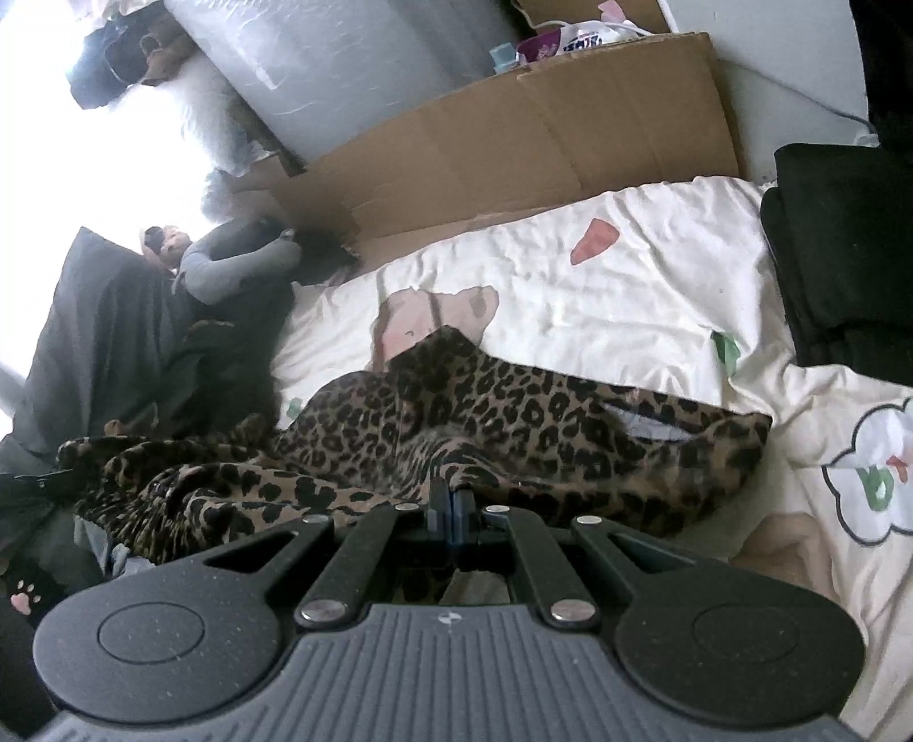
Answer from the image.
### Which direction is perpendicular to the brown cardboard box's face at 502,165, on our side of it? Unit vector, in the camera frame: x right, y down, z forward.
(-0.44, 0.81, -0.39)

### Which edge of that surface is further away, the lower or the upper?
the lower edge

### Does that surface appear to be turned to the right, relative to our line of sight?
nope

